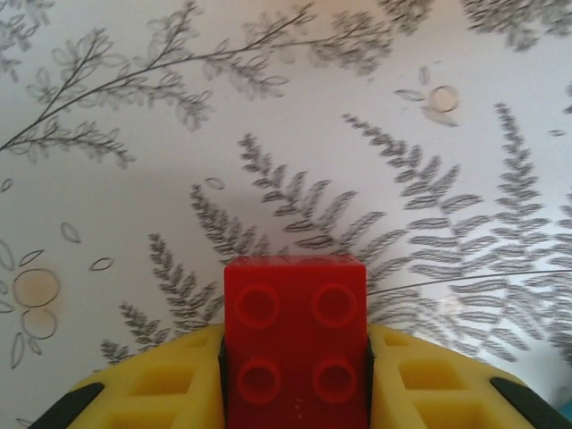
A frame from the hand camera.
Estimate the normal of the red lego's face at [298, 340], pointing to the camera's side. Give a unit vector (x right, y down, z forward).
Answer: [-0.03, 0.00, -1.00]
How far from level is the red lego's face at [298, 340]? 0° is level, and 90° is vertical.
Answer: 2 degrees
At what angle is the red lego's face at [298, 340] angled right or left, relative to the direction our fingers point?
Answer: 0 degrees
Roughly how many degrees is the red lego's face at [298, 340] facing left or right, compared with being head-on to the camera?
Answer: 0 degrees
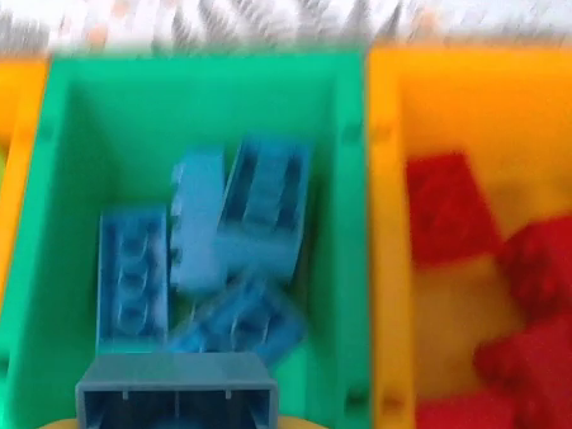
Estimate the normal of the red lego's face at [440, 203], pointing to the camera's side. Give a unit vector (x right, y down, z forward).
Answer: [0.00, -0.27, -0.96]
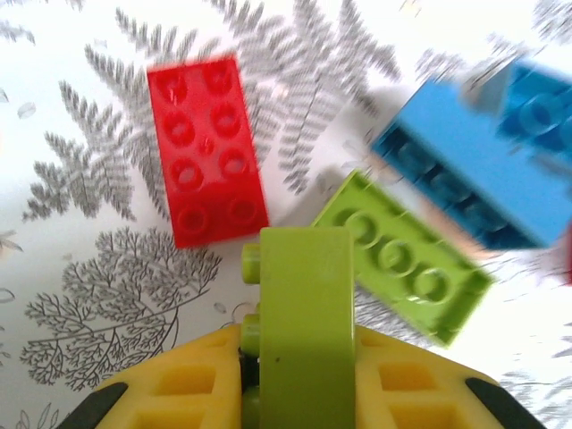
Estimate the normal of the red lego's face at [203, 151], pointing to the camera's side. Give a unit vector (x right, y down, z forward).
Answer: [0.04, -0.14, -0.99]
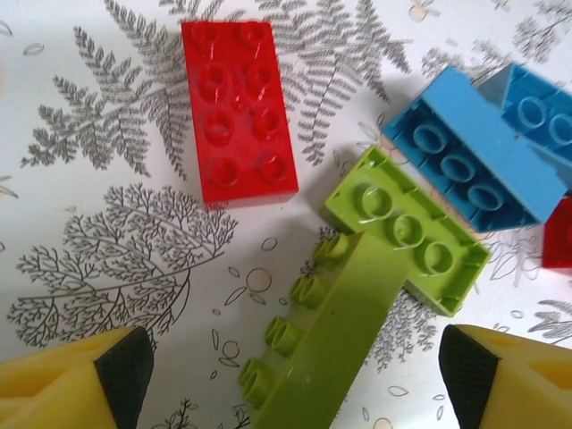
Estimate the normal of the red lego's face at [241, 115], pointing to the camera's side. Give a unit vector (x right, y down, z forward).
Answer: [0.22, -0.15, -0.96]
